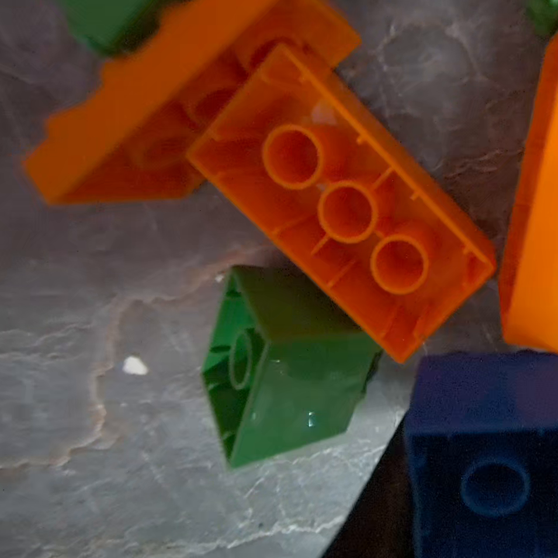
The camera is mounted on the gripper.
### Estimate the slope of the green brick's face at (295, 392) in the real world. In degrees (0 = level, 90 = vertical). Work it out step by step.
Normal (right, down, forward): x=0.31, y=0.48, z=-0.82
Up: x=-0.44, y=0.33, z=-0.83
Result: 45°

